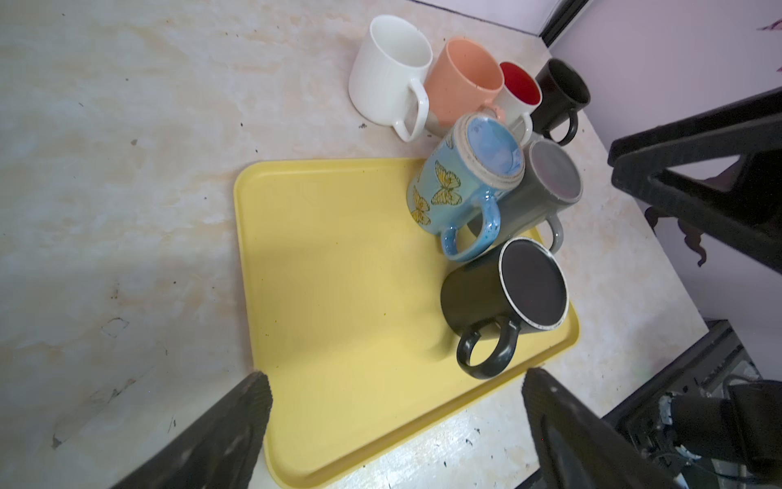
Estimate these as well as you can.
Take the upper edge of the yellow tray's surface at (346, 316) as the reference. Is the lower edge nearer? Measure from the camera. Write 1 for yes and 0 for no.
1
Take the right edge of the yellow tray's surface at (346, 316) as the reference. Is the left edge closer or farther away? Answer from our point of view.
Closer
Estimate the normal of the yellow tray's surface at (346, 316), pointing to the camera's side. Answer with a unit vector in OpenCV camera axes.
x=0.36, y=-0.35, z=-0.86
